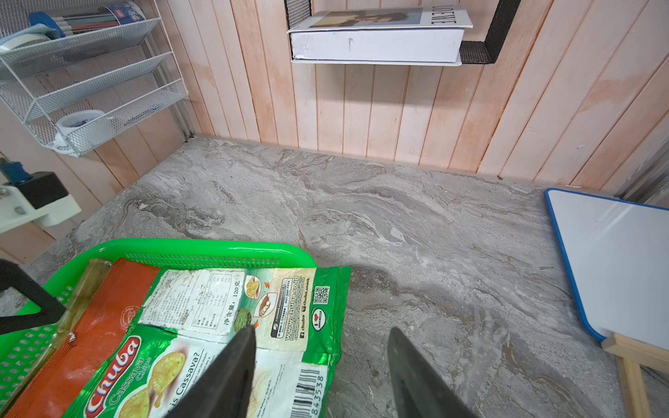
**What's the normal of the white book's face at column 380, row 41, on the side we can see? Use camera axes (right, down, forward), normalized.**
(-0.26, 0.69, -0.67)

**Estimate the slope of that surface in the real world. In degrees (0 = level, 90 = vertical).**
90°

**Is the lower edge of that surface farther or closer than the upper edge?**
farther

